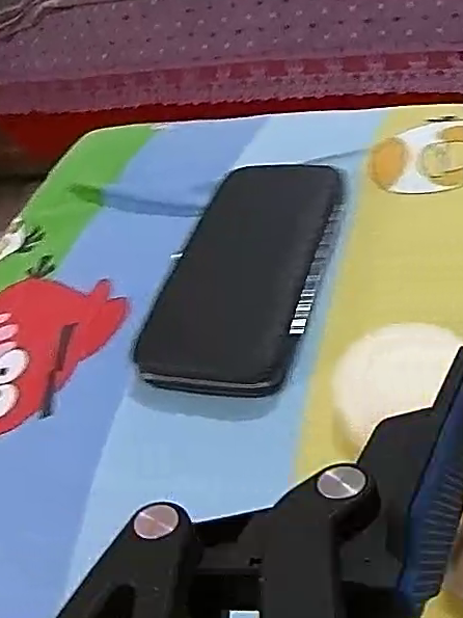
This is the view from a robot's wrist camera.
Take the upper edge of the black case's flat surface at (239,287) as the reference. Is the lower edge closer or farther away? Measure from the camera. closer
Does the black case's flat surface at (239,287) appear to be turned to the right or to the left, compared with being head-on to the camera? left
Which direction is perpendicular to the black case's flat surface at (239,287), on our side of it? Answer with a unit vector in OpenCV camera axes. [-0.29, -0.68, -0.68]
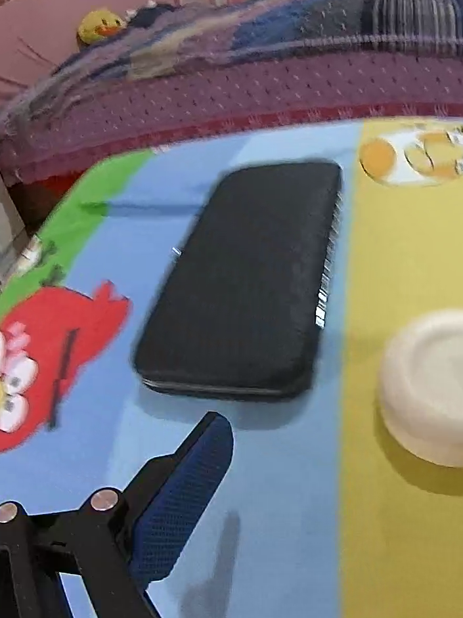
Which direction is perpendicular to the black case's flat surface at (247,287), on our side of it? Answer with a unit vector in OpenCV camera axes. [-0.28, -0.63, -0.73]
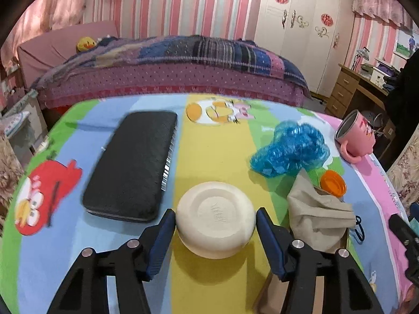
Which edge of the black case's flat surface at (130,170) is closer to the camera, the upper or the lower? lower
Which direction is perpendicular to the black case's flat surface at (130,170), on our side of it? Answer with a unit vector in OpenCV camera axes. [0.12, -0.68, -0.72]
